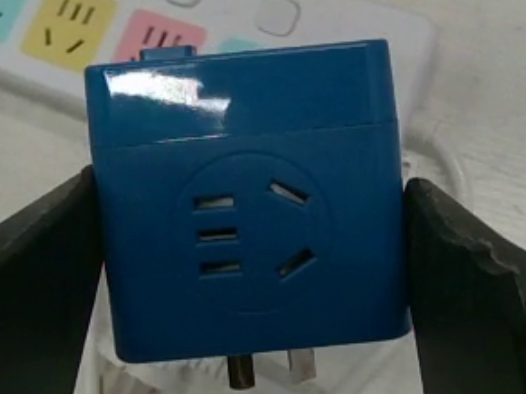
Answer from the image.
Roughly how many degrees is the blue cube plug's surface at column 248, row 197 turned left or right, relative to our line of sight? 2° left.
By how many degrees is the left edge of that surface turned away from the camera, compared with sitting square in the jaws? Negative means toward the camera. -1
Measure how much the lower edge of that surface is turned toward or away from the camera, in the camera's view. 10° away.
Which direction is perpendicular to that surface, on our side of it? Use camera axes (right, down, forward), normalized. [-0.01, 0.17, -0.98]
